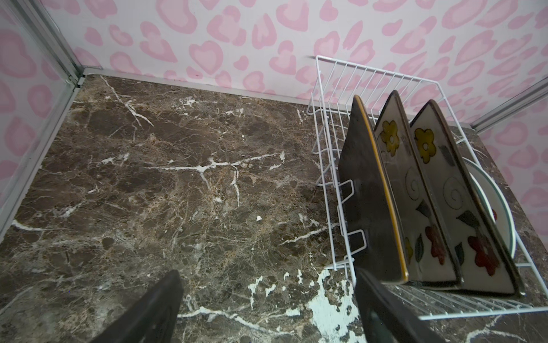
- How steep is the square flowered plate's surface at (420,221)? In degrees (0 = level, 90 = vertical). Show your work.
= Normal (right, down, forward): [-0.99, 0.02, 0.16]
Up: [0.24, -0.44, -0.86]
Result: 67°
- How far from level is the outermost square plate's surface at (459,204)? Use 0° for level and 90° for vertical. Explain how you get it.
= Normal (right, down, forward): [-0.97, 0.08, 0.21]
Up: [0.24, -0.44, -0.86]
Result: 63°
